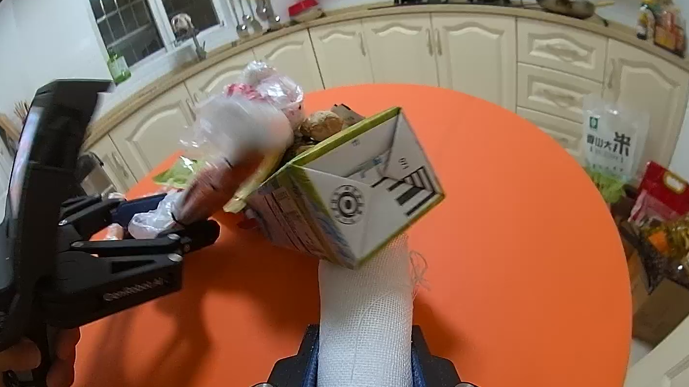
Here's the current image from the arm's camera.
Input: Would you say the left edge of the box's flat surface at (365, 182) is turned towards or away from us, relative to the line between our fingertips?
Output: Towards.
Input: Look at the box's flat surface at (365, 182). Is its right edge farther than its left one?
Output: Yep.
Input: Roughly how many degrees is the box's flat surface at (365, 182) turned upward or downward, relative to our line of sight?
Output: 2 deg up.
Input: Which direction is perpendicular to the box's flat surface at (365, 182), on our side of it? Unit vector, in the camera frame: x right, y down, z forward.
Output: [0.50, 0.00, -0.87]
